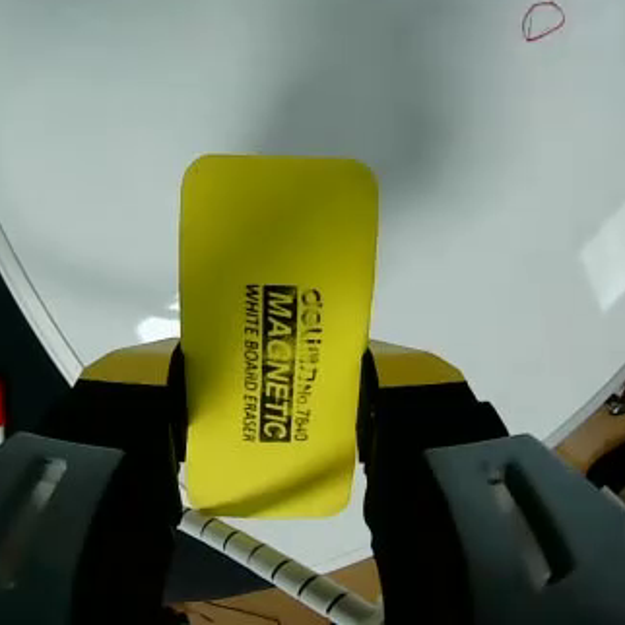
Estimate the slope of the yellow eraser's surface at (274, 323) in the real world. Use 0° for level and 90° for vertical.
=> 7 degrees
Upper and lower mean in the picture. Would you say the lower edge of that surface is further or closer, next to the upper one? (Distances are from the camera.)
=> further
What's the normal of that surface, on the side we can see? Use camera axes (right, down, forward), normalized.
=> (0.13, 0.22, -0.97)
